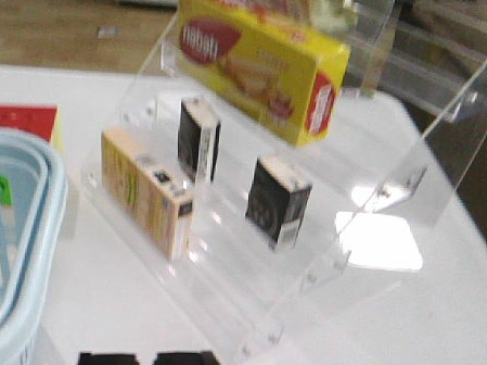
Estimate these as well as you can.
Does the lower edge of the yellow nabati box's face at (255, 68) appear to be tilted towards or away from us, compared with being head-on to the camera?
Away

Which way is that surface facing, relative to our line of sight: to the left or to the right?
Left

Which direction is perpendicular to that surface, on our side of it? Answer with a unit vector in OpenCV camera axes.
x=-0.76, y=0.31, z=-0.57

